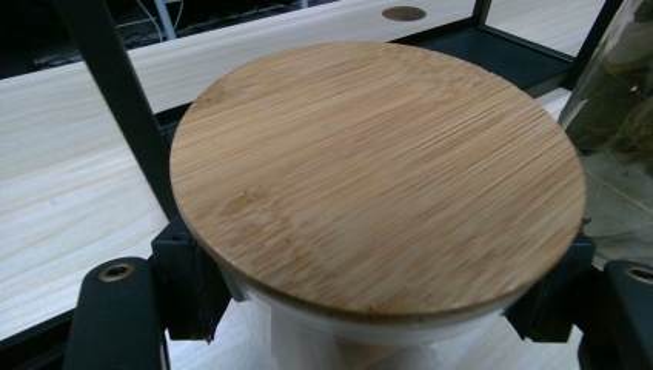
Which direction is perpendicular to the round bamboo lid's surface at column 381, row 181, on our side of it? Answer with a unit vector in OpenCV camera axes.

(0.00, -0.65, -0.76)

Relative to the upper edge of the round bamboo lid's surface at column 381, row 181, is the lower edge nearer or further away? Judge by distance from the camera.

Nearer.

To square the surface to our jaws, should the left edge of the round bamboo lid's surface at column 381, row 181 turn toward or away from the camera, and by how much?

0 degrees.

